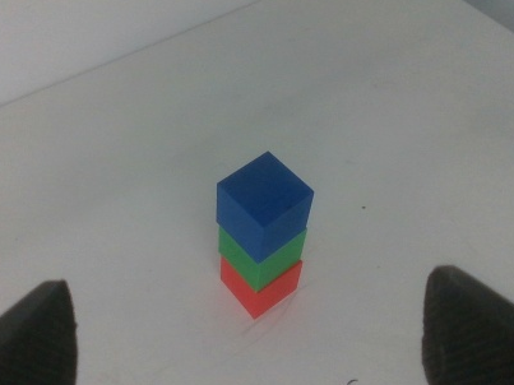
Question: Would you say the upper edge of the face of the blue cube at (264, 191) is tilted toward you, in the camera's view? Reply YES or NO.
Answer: NO

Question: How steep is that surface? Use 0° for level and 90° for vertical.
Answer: 6 degrees

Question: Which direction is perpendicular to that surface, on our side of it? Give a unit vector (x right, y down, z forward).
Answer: [0.04, -0.55, -0.83]

